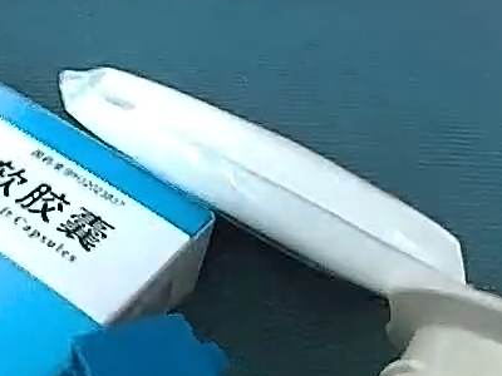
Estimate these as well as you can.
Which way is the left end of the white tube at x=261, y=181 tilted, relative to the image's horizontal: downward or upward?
upward
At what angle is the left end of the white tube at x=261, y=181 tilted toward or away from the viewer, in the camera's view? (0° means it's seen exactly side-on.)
away from the viewer by 6 degrees
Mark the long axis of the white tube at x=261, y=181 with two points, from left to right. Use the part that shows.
x=60, y=77 and x=457, y=294
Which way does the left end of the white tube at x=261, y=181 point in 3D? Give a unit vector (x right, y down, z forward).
x=-0.87, y=-0.48, z=0.10
